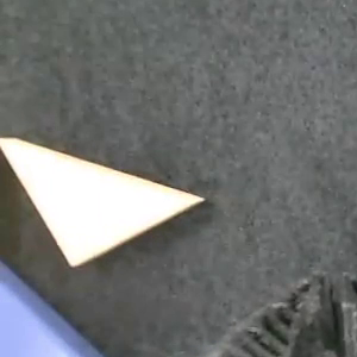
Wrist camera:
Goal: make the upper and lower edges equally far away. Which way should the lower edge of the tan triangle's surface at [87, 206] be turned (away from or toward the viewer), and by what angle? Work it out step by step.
Normal (right, down, forward): x=-0.33, y=0.00, z=-0.94
Result: Turn it toward the viewer by 3 deg.
